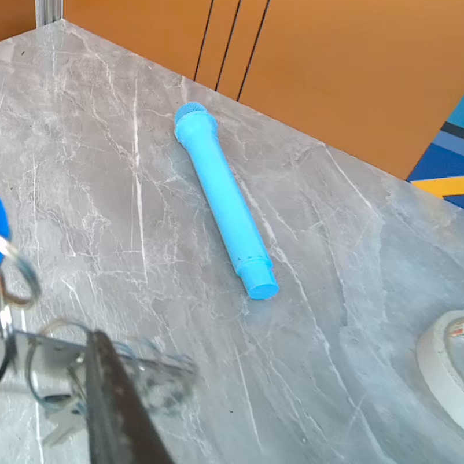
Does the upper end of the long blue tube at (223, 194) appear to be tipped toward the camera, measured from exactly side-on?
No
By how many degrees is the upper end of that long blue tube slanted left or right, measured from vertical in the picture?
23 degrees left
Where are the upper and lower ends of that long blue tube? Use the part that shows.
(185, 103) and (266, 298)
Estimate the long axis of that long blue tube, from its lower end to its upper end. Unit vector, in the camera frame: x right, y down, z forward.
x=-0.28, y=-0.80, z=0.52
